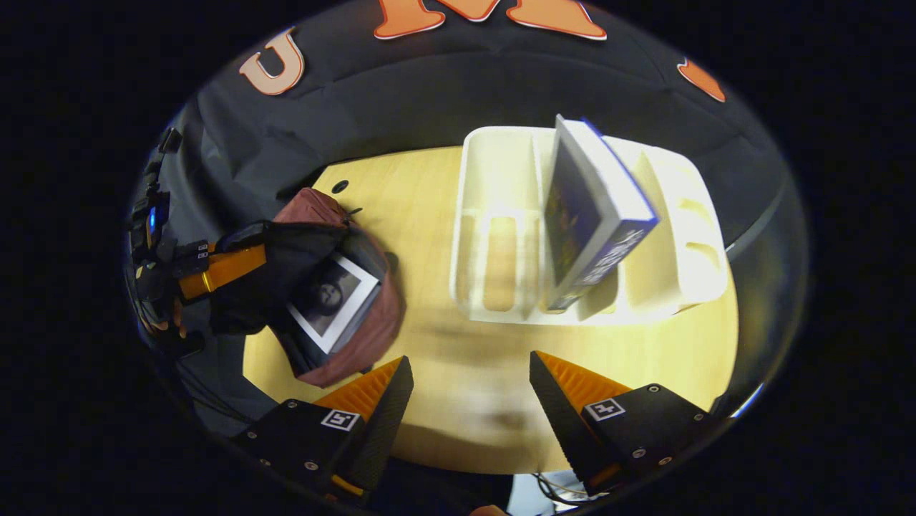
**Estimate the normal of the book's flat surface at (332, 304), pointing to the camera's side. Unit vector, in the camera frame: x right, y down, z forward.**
(-0.16, -0.33, -0.93)

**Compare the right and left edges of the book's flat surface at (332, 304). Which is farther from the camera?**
Left.

